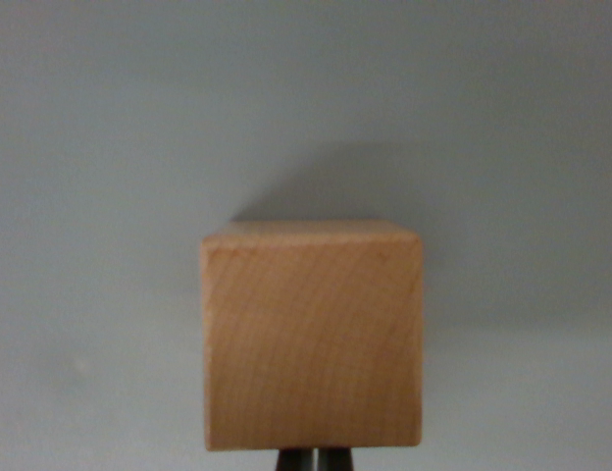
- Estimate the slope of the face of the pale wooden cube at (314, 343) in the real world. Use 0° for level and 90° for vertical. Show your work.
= Normal (right, down, forward): [0.00, 0.10, -1.00]
Up: [0.02, 0.11, -0.99]
Result: 2°
